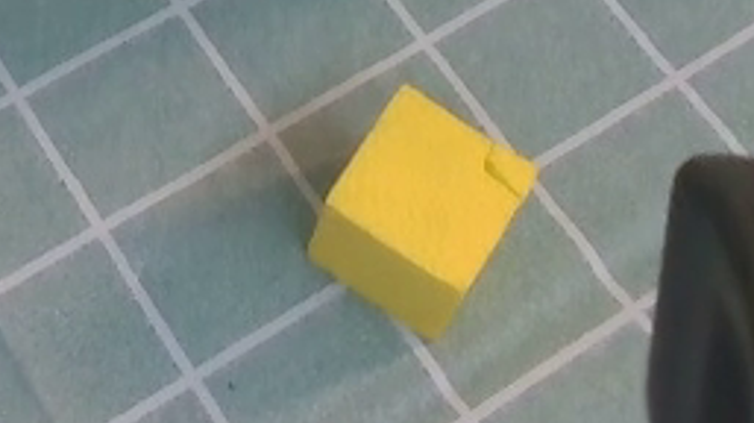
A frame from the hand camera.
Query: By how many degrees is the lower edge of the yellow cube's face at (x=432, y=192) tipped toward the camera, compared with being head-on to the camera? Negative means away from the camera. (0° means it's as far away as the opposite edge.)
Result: 21
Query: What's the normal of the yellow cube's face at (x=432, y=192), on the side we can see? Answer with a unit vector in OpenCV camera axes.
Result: [0.16, -0.35, -0.92]
